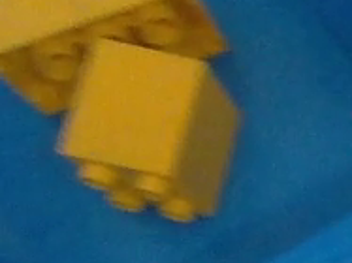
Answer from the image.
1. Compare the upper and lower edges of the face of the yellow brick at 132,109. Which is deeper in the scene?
Upper.
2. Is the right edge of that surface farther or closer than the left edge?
Closer.
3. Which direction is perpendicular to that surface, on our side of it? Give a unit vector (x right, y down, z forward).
[-0.36, -0.43, -0.83]
